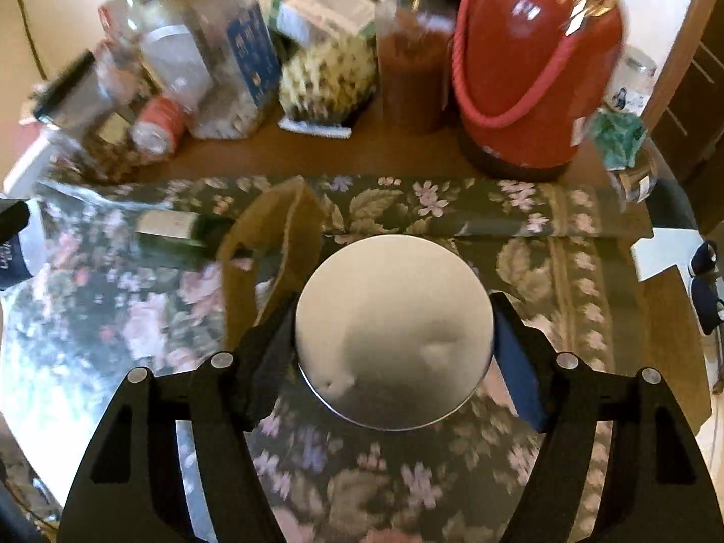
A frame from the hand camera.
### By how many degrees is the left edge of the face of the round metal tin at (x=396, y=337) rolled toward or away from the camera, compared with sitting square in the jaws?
0 degrees.

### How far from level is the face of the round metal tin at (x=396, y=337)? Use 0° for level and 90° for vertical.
4 degrees.

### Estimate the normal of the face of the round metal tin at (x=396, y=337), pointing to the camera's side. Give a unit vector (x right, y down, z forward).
[-0.07, -0.31, -0.95]

